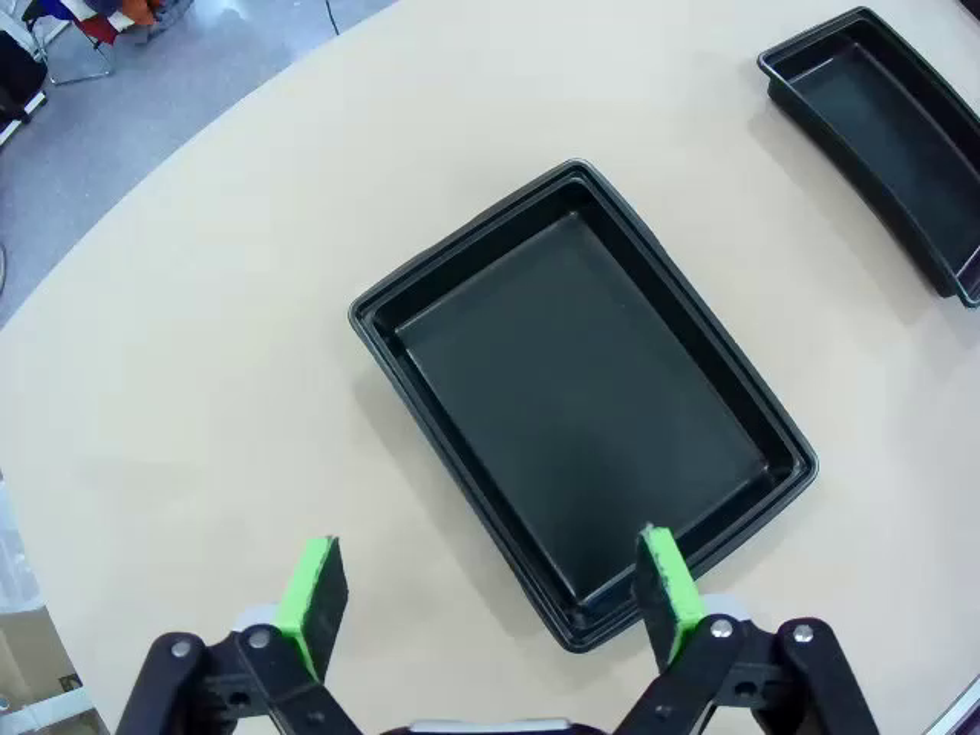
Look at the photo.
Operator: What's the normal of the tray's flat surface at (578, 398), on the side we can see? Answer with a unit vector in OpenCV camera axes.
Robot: (-0.12, -0.19, -0.97)
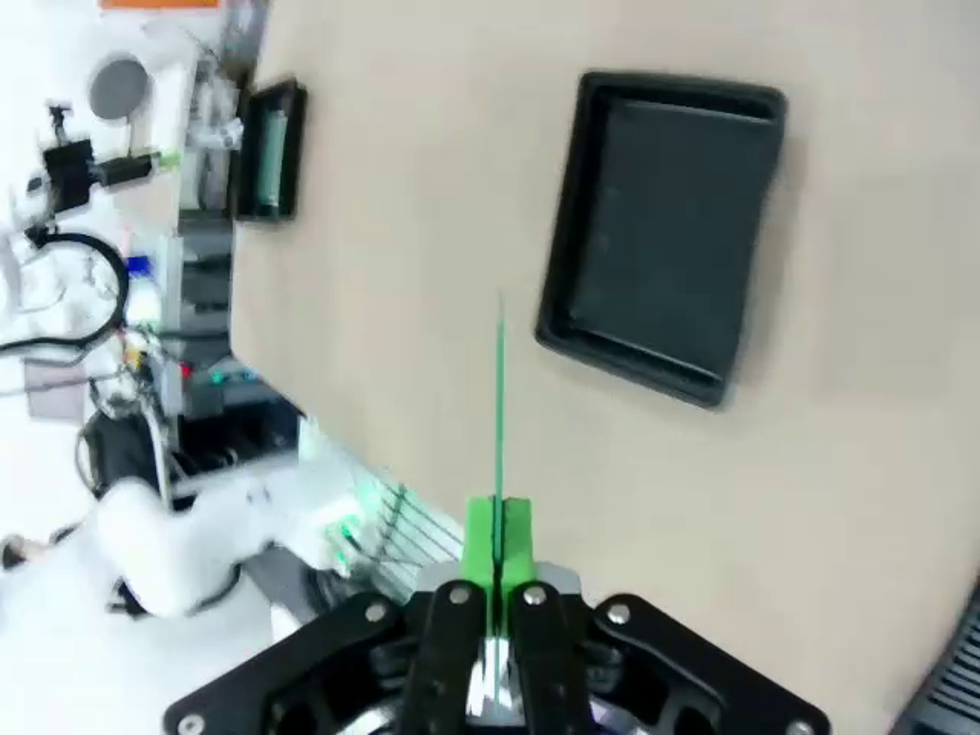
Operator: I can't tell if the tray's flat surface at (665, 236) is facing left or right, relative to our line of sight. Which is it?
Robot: left
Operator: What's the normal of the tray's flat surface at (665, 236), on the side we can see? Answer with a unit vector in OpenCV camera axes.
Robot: (-0.65, 0.12, -0.75)
